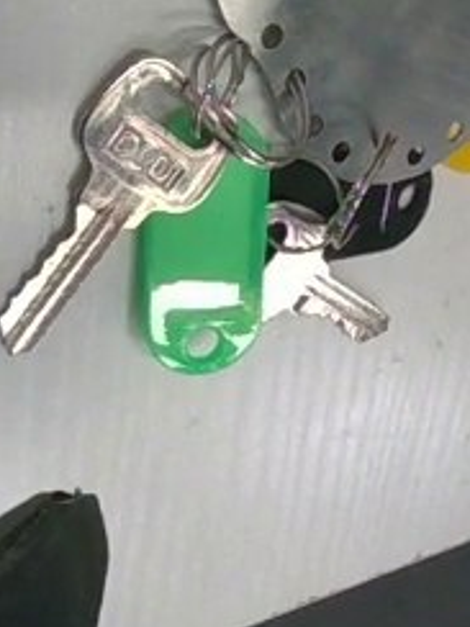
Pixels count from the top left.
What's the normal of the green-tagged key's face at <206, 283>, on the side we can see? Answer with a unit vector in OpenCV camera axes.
x=0.44, y=0.40, z=-0.81
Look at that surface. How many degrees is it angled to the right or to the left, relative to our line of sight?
right by 27°
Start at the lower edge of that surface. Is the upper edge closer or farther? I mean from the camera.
closer
